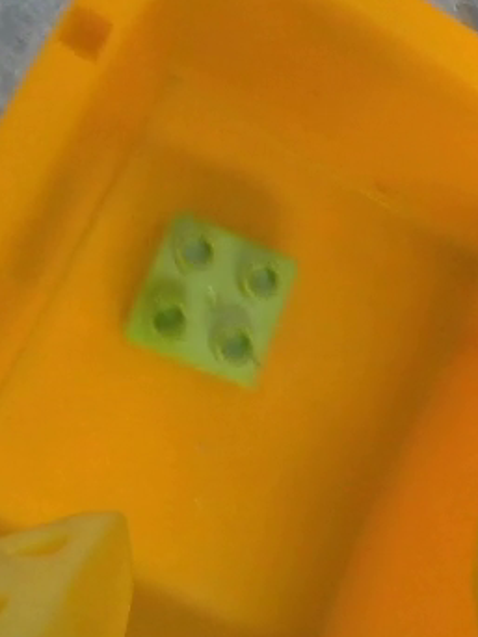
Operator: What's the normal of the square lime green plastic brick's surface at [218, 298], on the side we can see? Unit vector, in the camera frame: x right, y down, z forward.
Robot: x=0.12, y=0.17, z=-0.98
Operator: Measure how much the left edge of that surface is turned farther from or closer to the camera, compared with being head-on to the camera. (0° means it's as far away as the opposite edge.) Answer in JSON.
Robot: {"direction": "closer", "degrees": 5}
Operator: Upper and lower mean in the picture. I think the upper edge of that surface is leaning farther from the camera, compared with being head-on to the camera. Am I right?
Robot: no
